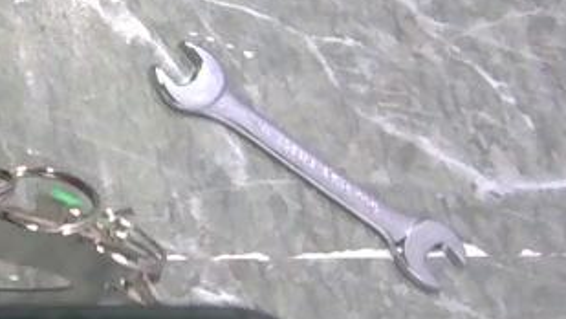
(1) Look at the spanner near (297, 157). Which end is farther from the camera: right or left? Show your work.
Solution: Ends: right (456, 272); left (161, 60)
Axis, left to right (right, down, forward): x=0.74, y=0.58, z=0.34
Result: The right end.
